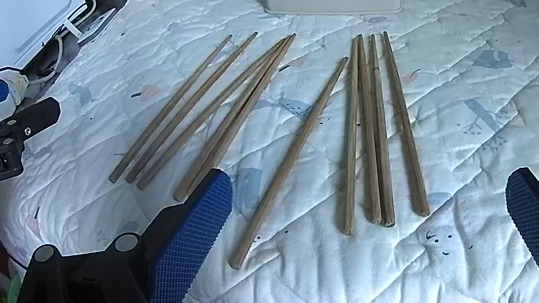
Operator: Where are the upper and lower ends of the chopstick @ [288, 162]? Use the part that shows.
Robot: [346, 57] and [232, 267]
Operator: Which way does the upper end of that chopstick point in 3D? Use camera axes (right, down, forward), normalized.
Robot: [0.45, -0.74, 0.50]
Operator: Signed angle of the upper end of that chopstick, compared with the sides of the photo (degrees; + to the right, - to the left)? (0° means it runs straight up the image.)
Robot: 29
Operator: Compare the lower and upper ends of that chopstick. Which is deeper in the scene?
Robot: The upper end
